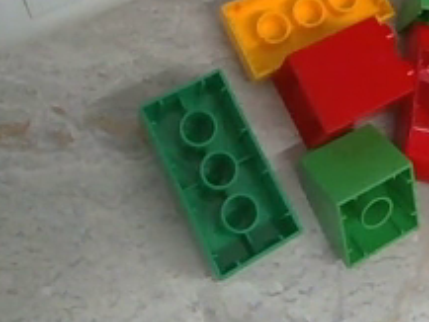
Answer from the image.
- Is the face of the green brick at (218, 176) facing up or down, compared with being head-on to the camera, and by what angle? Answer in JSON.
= {"direction": "up", "degrees": 8}
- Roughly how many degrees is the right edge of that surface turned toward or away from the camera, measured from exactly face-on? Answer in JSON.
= {"direction": "away", "degrees": 4}
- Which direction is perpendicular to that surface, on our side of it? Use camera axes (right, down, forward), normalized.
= (0.07, -0.16, -0.99)
